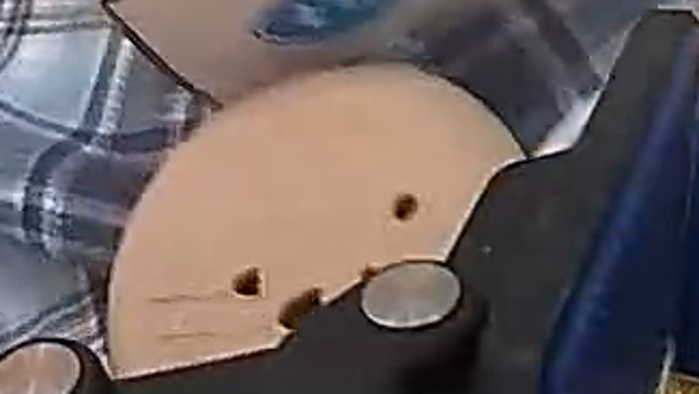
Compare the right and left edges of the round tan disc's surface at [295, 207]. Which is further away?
the left edge
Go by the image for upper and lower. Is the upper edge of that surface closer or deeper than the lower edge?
deeper
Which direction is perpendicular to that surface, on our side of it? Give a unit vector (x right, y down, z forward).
(-0.42, -0.44, -0.79)
